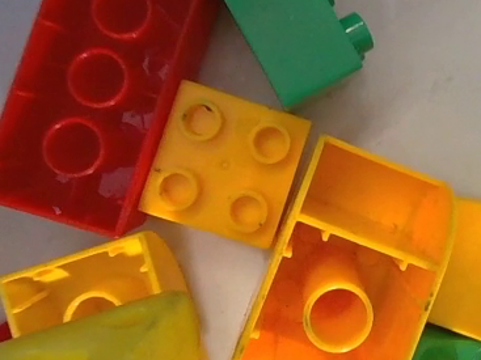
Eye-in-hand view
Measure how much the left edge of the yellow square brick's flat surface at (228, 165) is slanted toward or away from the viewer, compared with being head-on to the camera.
away from the viewer by 8 degrees
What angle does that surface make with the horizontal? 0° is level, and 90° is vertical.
0 degrees
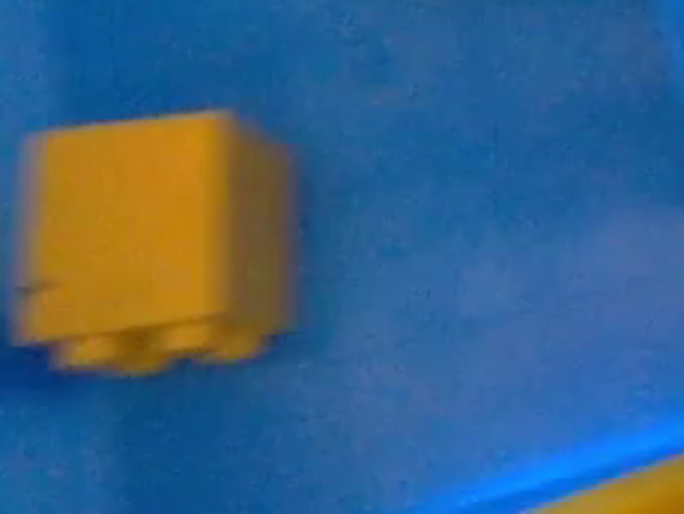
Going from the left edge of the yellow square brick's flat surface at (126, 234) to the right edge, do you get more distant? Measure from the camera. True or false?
false
